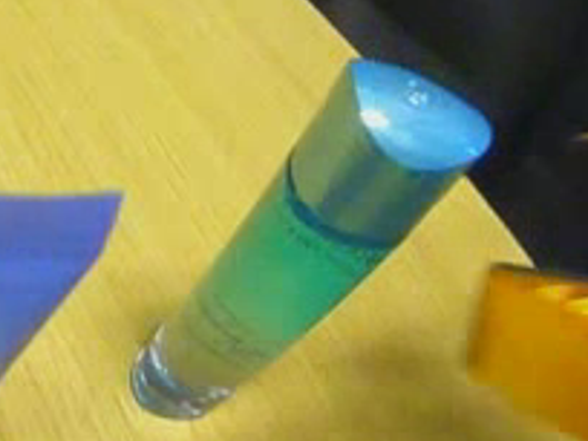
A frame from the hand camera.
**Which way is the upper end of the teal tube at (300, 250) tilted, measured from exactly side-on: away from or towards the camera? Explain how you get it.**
Ends: upper (432, 79); lower (147, 407)
Axis, lower to upper (right, down, forward): x=0.47, y=-0.62, z=-0.62
Result: towards the camera

